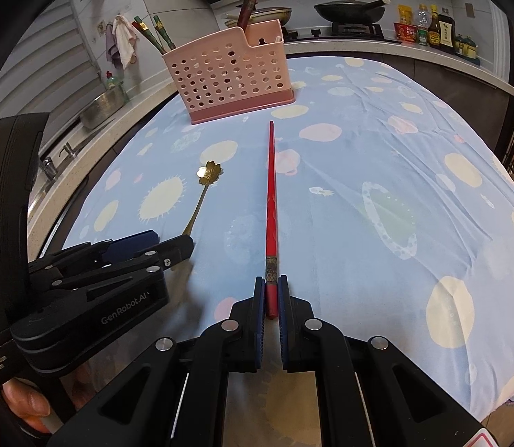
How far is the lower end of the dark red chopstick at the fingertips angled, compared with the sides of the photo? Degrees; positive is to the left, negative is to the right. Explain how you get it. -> Ends: lower [271, 319]; upper [271, 121]
Result: 0
